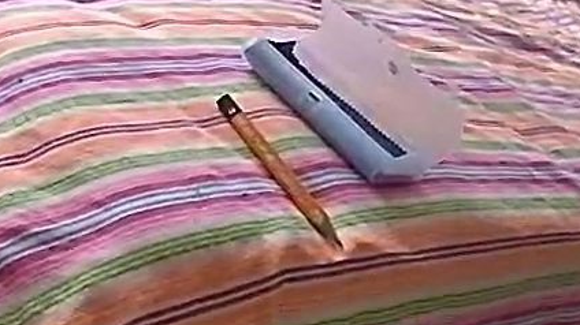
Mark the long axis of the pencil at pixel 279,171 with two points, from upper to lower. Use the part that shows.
219,97 and 340,246
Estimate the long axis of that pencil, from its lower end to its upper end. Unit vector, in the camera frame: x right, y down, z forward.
(-0.52, -0.63, 0.58)
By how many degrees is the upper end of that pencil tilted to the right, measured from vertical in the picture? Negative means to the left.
-39
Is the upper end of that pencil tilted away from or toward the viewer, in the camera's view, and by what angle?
36° away from the viewer
